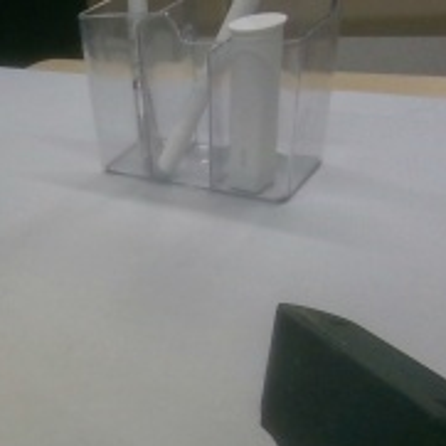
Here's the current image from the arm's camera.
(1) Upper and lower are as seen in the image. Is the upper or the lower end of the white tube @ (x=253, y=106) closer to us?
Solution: the upper end
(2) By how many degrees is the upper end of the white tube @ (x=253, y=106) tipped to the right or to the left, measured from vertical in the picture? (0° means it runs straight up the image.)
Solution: to the right by 3°
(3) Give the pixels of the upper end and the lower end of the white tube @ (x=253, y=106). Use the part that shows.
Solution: (x=258, y=14) and (x=249, y=190)
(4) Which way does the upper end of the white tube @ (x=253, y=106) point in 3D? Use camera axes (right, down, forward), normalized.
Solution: x=0.00, y=-0.81, z=-0.59
